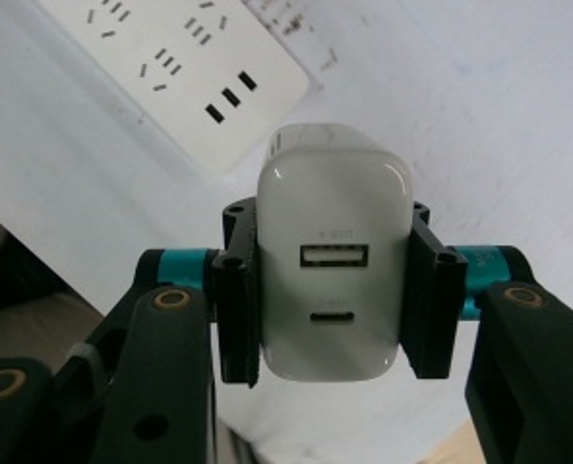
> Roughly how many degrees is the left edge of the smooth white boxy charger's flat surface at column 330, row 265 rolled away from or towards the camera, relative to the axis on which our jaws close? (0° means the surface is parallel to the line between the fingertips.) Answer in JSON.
{"direction": "none", "degrees": 0}
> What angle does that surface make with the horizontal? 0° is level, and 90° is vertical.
6 deg
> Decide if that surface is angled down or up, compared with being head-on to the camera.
down
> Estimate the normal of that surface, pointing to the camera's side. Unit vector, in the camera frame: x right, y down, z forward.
x=0.01, y=0.28, z=-0.96
